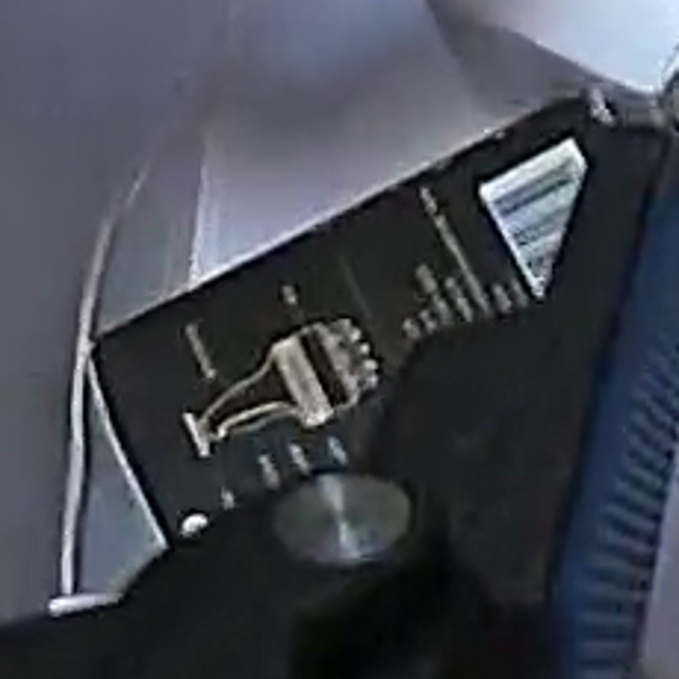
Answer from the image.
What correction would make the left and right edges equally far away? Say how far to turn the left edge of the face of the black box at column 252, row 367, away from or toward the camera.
Turn it 28 degrees toward the camera.
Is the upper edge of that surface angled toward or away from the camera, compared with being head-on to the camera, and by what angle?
20 degrees away from the camera.
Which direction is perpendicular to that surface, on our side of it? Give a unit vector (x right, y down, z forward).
x=-0.41, y=-0.31, z=-0.86
